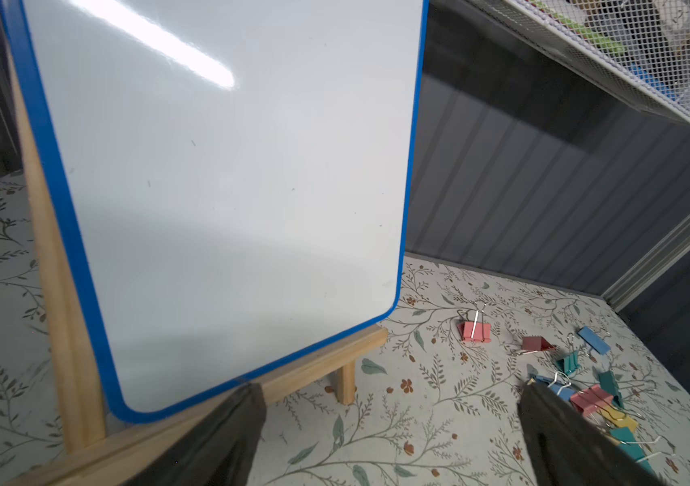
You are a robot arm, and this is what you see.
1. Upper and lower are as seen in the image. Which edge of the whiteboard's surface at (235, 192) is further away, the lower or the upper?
Lower.
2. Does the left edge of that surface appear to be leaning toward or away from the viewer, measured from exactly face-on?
Toward.
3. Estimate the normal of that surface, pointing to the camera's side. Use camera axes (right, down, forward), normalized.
x=0.55, y=0.28, z=-0.79
